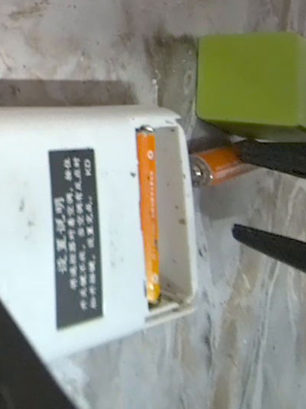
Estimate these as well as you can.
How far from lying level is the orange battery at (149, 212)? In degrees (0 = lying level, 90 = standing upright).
1°.
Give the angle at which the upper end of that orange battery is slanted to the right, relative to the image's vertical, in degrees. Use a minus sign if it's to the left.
-3
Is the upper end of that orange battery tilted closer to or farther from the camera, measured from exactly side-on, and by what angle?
Closer by 6°.
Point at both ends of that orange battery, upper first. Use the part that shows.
(145, 126) and (153, 305)
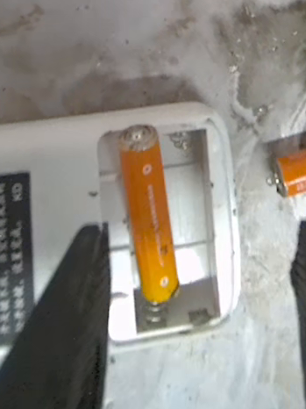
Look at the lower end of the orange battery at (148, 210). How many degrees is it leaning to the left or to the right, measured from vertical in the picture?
Right by 8°.
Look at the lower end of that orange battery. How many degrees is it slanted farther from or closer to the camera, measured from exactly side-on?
Farther by 28°.
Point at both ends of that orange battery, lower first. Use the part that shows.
(162, 303) and (136, 125)
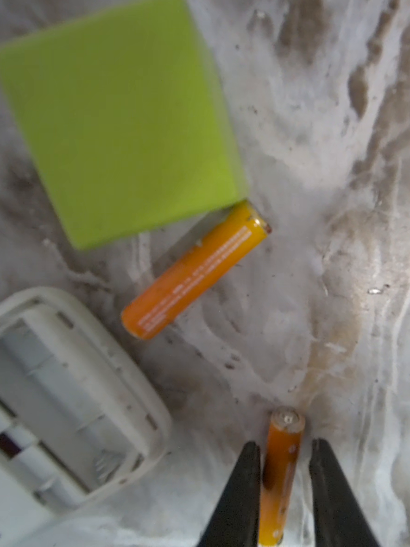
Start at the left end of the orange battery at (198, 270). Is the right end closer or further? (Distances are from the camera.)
Closer.
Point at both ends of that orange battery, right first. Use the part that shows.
(260, 214) and (130, 332)
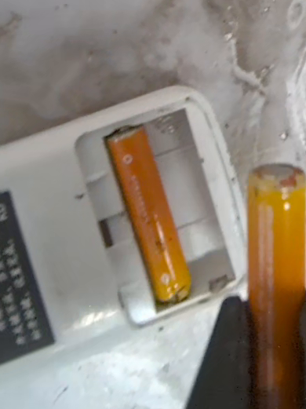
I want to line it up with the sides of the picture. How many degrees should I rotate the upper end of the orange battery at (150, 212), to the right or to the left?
Turn it right by 18°.
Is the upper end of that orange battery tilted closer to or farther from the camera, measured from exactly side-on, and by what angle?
Closer by 19°.
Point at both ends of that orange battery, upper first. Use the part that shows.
(123, 127) and (178, 302)
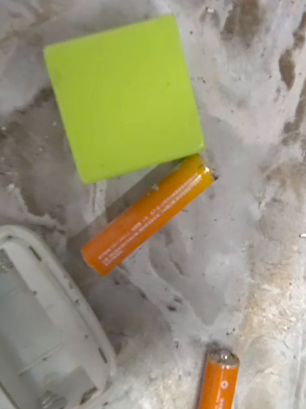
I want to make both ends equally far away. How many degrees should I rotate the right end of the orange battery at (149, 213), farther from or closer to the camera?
Turn it farther from the camera by 8°.
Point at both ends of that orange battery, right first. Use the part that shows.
(207, 164) and (89, 265)
